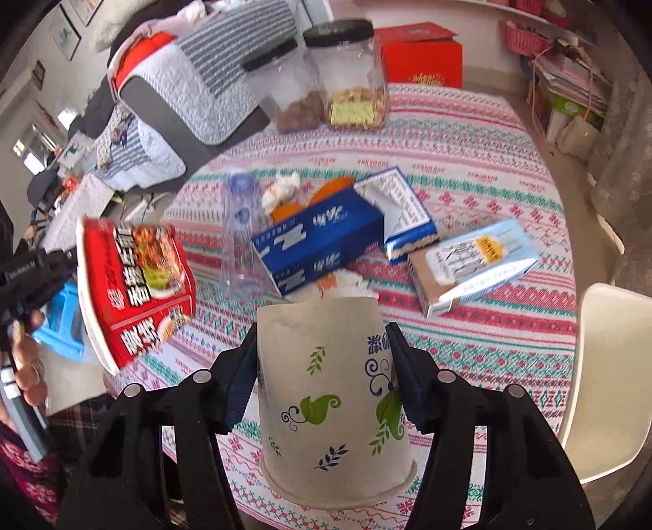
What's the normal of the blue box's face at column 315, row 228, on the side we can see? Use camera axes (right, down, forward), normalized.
(-0.24, -0.56, -0.79)
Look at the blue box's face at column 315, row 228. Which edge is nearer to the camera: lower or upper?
the lower edge
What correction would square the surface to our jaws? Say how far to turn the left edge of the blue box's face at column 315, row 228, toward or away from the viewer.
turn it toward the viewer by 14°
